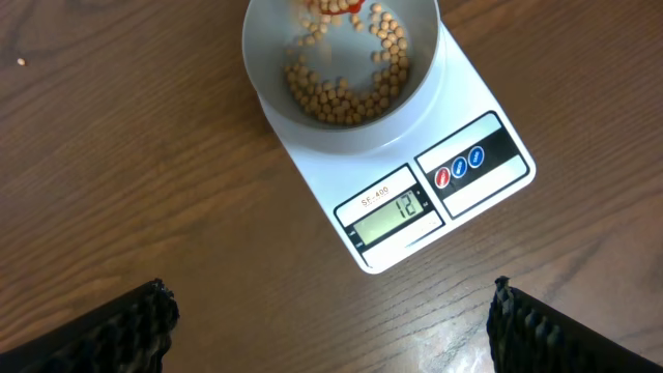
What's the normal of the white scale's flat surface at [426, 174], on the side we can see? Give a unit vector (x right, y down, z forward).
(-0.10, 0.04, -0.99)
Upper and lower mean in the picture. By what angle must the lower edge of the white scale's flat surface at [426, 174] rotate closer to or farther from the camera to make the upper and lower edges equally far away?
Turn it closer to the camera by 1 degree
